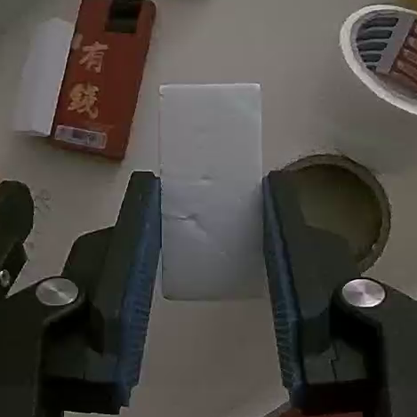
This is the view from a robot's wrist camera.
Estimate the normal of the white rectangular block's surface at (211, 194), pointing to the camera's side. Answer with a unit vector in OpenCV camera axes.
x=0.02, y=0.12, z=-0.99
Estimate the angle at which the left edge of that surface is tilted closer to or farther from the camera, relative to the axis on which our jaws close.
Closer by 1°
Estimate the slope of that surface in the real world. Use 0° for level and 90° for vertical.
16°
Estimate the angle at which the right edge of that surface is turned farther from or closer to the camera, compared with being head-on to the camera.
Farther by 1°
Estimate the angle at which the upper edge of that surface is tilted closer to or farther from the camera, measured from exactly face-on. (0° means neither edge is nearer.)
Closer by 6°
